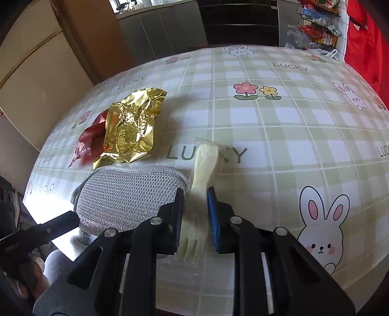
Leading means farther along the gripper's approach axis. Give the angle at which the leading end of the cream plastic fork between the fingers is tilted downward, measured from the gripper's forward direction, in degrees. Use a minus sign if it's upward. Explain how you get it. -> Ends: upper (x=206, y=142); lower (x=188, y=262)
Axis, lower to upper (right, down, forward): (0.15, -0.87, 0.47)
Fingers: (0.00, -0.27, 0.96)
Result: -46
